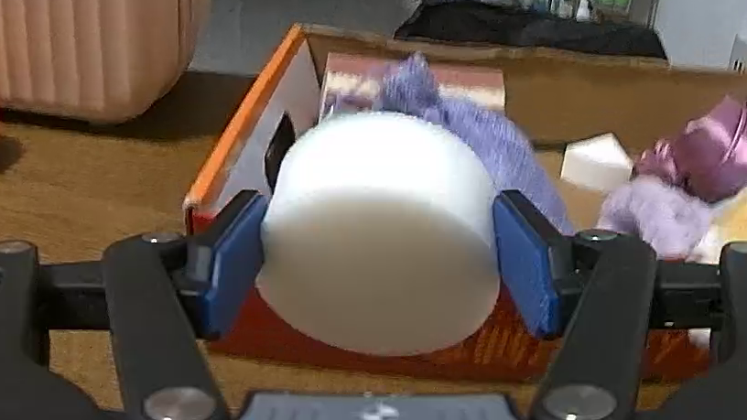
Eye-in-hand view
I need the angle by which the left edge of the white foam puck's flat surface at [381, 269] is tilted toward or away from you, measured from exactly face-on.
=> 5° away.
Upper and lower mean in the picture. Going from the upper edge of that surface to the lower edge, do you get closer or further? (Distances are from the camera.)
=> Further.
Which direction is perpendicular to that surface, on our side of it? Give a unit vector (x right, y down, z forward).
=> x=-0.07, y=0.59, z=-0.80
